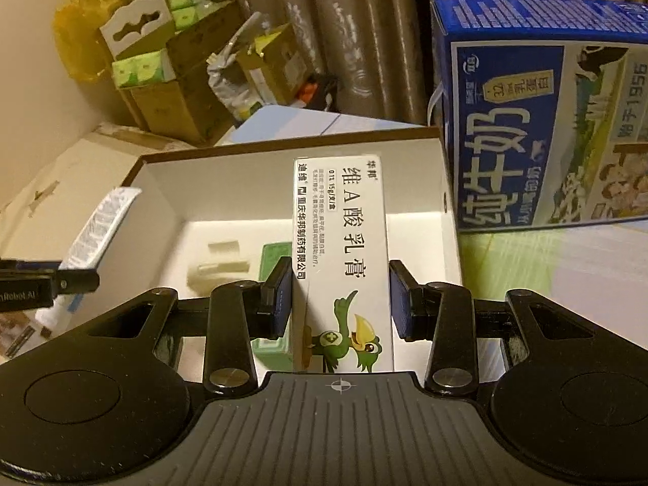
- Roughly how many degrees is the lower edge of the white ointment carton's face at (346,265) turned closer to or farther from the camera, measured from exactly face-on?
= closer by 15 degrees
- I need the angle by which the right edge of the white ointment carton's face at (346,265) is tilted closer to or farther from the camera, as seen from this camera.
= closer by 2 degrees
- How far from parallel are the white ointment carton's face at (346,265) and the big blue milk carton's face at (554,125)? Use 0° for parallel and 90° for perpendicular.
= 71 degrees
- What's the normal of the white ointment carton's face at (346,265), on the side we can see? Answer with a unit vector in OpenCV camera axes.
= (-0.09, -0.31, -0.95)
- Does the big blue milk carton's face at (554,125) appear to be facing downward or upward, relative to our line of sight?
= down
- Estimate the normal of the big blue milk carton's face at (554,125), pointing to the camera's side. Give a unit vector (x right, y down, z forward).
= (-0.16, 0.79, -0.59)
